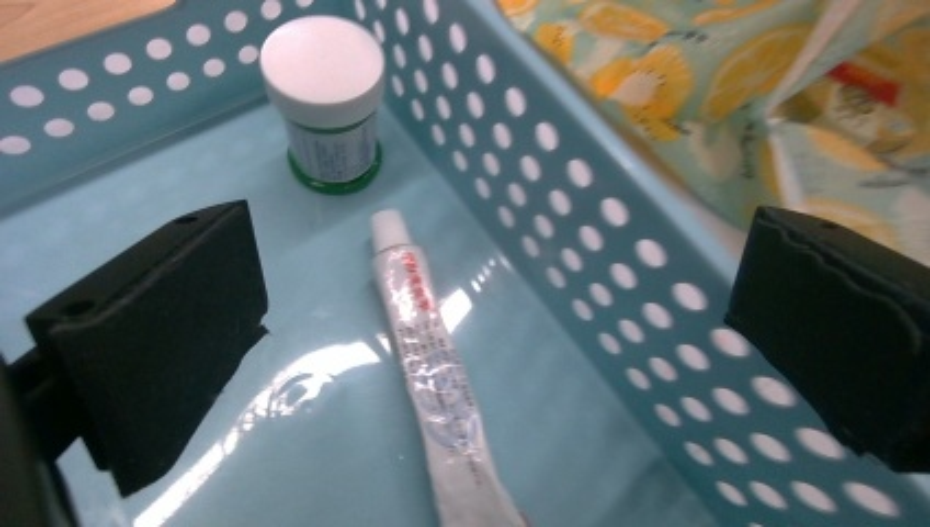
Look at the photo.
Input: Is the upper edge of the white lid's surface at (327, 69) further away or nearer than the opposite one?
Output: Further away
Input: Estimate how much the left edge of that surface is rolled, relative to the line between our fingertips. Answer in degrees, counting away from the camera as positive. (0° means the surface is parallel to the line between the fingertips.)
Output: -8
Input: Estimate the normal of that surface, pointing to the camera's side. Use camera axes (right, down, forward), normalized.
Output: [0.14, -0.39, -0.91]
